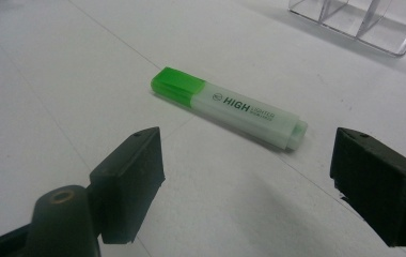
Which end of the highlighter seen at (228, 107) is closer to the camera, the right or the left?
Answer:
the right end
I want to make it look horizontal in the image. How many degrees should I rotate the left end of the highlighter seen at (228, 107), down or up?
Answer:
turn it 23 degrees down
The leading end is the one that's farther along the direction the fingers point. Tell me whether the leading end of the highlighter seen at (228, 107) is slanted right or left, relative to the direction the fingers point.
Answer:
left
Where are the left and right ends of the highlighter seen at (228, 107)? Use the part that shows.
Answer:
(153, 76) and (301, 139)
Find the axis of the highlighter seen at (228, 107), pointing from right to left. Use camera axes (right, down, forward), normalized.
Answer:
x=-0.83, y=-0.40, z=0.39
